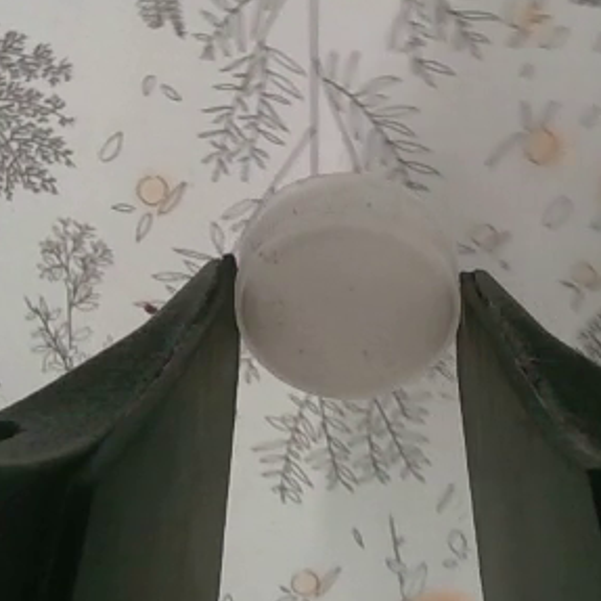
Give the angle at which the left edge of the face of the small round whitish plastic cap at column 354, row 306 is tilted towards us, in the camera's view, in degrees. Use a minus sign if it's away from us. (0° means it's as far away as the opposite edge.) 0
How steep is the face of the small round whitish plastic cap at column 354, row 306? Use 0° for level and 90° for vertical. 12°.
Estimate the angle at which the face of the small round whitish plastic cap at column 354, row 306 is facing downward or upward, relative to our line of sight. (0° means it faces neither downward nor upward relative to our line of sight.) Downward by 33°.
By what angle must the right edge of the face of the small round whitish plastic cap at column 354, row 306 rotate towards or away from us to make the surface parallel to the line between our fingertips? Turn it towards us by 1°.
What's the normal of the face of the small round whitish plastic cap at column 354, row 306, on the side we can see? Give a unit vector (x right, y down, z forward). [-0.06, 0.54, -0.84]
